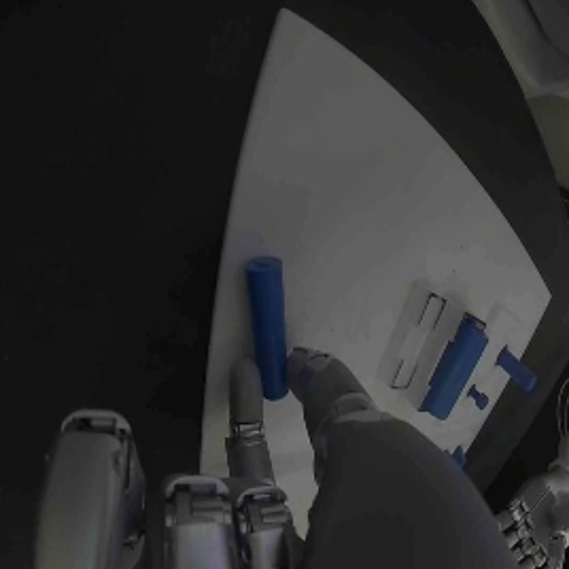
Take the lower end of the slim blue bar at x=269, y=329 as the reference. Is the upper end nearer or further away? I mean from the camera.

Nearer.

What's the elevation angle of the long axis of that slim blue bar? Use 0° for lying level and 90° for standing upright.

7°.

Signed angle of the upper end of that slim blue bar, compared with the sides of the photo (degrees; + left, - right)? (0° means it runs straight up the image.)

6

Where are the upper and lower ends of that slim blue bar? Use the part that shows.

x=262, y=256 and x=276, y=400

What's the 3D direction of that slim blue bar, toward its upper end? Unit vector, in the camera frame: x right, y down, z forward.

(-0.06, -0.87, -0.49)

